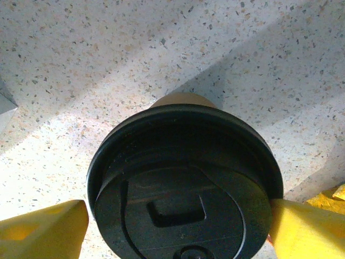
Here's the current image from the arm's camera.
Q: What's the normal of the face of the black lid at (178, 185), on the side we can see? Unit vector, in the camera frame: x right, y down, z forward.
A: x=-0.06, y=0.44, z=-0.90
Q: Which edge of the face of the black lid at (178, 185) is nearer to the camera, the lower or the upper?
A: upper
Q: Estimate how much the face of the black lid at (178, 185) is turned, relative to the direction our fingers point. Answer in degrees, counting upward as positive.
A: 0
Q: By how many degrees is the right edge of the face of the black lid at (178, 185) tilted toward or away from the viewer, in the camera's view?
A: toward by 3°
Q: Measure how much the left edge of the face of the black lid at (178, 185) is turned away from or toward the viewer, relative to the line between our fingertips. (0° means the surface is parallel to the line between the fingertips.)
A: away by 3°
